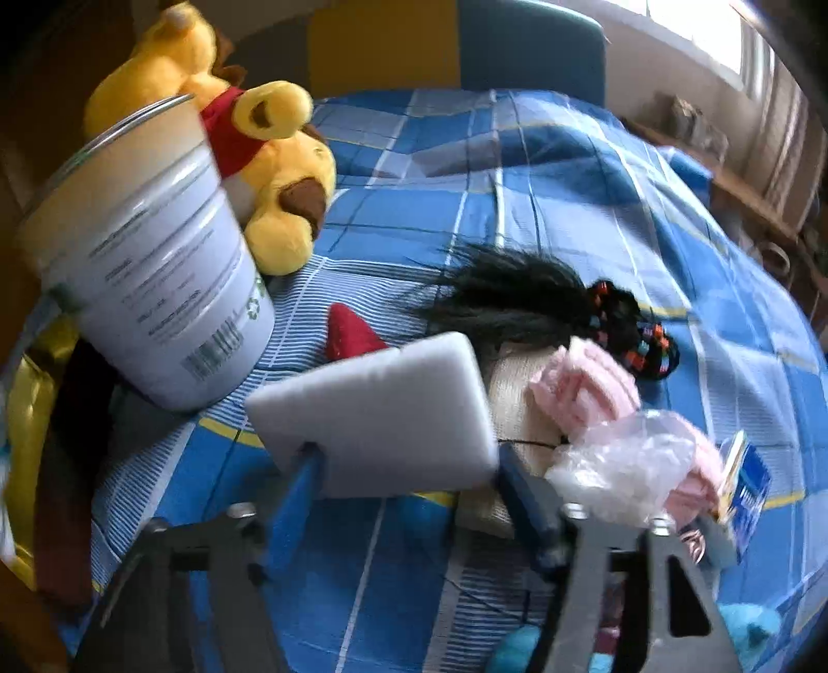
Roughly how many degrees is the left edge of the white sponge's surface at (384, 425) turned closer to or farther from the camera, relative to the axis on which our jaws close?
Farther by 12 deg
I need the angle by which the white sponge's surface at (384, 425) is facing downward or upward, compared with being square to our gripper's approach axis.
Down by 5 deg
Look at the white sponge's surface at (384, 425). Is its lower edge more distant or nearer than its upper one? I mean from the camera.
More distant
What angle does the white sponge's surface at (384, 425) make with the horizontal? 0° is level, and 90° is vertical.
53 deg
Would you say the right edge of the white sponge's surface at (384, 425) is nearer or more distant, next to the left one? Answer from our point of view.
Nearer
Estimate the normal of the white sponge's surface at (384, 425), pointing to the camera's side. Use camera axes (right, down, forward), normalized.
x=-0.18, y=0.25, z=-0.95
